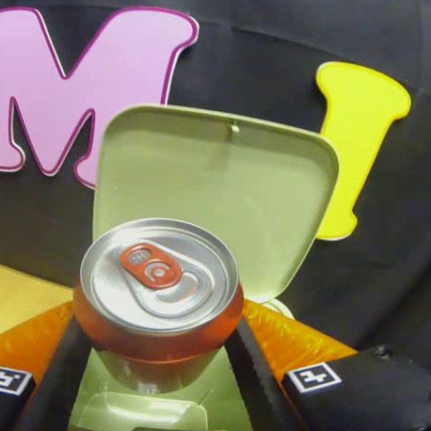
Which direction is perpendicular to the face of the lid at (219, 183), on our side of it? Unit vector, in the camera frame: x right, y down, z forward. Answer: [0.05, 0.47, -0.88]
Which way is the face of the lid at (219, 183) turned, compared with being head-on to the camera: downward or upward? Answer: down
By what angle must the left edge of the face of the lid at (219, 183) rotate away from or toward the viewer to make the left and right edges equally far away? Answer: turn it away from the viewer by 4 degrees
